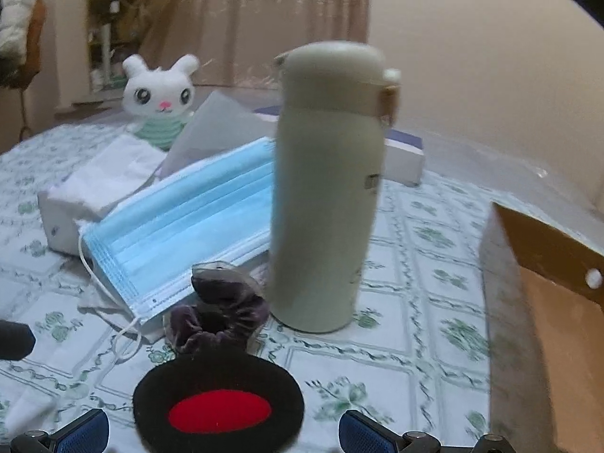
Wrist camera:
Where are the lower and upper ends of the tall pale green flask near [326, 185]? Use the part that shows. [305, 332] and [336, 39]
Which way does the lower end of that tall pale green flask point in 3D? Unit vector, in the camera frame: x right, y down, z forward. x=-0.10, y=0.93, z=0.36
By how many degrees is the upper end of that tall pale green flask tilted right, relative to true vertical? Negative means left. -2
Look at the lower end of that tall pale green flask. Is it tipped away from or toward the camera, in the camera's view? Away
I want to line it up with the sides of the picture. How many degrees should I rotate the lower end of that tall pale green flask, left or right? Turn it right by 6°
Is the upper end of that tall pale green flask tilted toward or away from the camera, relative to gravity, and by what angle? Away by 5°
